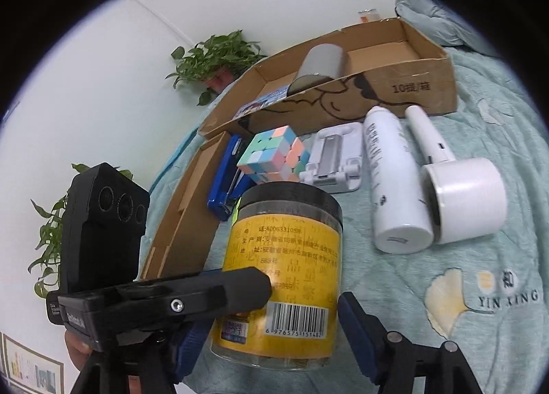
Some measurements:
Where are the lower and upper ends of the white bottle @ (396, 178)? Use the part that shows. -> (407, 253) and (374, 106)
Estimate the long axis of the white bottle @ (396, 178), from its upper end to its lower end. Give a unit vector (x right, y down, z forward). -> x=-0.17, y=0.79, z=-0.58
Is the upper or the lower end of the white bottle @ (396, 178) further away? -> upper
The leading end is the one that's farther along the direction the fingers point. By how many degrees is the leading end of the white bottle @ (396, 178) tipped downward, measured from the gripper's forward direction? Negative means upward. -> -49
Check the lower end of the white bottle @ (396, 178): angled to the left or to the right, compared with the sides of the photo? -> right
